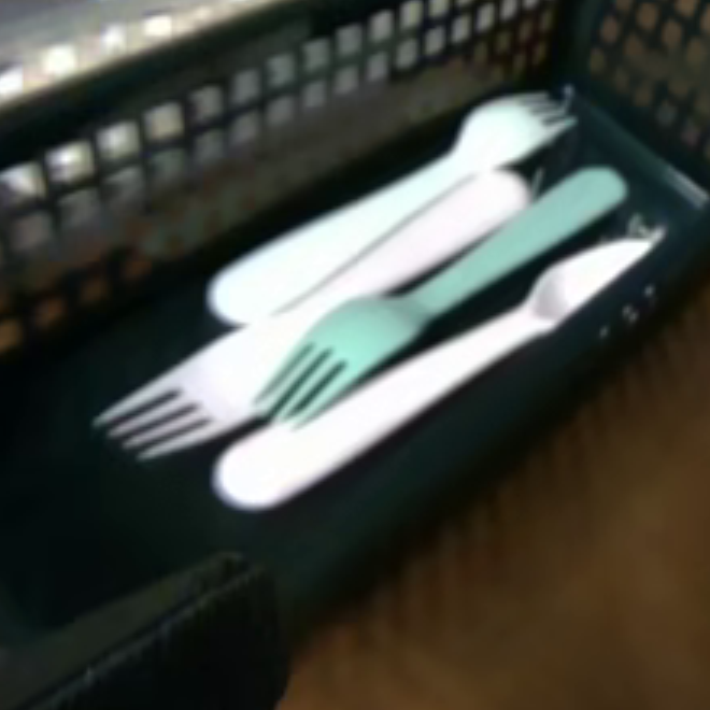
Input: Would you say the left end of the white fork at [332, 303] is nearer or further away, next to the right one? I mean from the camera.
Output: nearer
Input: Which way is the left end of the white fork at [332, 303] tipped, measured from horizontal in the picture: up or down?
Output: down
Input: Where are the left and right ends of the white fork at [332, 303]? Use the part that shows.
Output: [119, 448] and [520, 175]
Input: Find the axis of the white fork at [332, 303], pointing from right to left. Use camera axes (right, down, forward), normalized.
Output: (-0.72, 0.56, -0.42)
